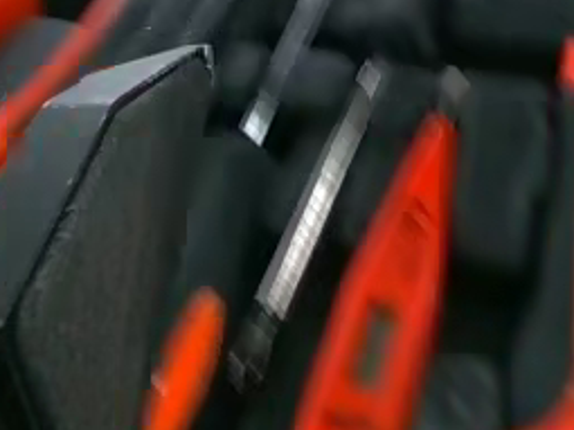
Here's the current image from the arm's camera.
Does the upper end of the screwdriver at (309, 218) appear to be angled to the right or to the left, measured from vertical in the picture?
Right
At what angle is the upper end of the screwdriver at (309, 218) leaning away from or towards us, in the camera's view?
Away by 35°
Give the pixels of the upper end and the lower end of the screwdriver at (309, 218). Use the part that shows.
(379, 62) and (234, 387)
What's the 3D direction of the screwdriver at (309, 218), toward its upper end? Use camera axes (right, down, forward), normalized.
[0.35, -0.76, 0.55]
